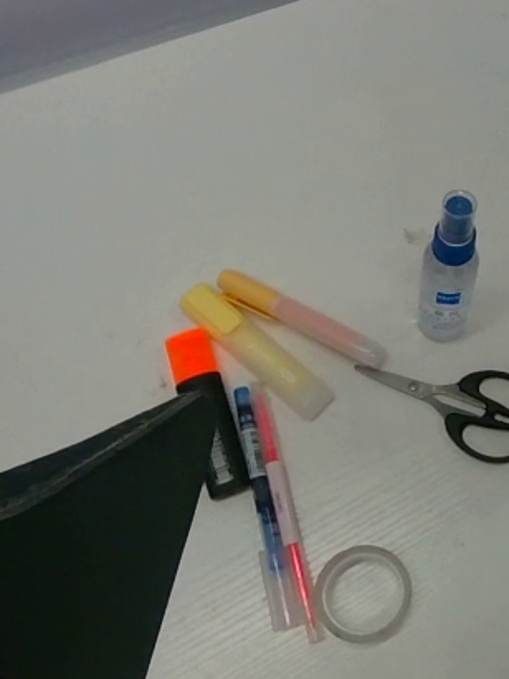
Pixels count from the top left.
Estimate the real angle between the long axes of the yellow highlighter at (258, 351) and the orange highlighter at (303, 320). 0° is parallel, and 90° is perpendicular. 13 degrees
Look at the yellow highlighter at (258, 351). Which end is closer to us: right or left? right
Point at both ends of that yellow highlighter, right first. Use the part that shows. (325, 409) and (188, 291)
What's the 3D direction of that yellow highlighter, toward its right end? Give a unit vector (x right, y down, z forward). x=0.71, y=0.63, z=-0.30
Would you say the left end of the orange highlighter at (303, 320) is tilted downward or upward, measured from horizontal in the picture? up
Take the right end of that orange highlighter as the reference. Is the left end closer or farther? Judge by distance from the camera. farther
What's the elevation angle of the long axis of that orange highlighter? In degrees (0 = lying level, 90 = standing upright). 3 degrees
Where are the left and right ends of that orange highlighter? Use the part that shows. (218, 277) and (385, 360)
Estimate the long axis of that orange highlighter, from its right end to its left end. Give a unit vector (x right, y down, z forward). x=-0.84, y=-0.44, z=0.32
